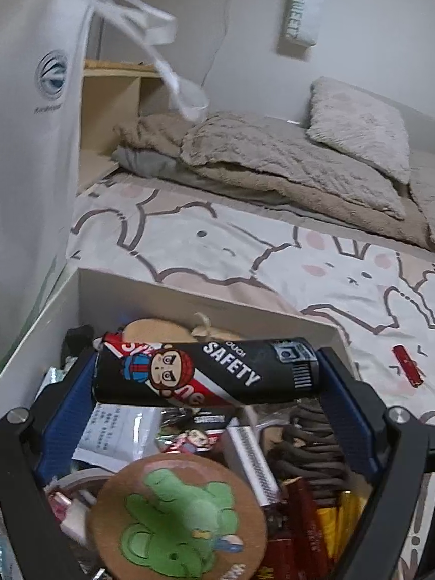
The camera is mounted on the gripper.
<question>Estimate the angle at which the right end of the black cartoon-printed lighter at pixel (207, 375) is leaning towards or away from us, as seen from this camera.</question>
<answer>0 degrees</answer>
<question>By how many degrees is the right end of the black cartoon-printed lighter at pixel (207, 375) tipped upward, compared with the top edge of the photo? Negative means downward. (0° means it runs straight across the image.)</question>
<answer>2</answer>
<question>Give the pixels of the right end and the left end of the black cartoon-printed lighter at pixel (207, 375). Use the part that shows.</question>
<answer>(321, 365) and (92, 375)</answer>
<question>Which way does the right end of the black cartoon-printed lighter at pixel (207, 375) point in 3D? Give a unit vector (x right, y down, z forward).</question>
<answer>x=1.00, y=-0.04, z=0.05</answer>
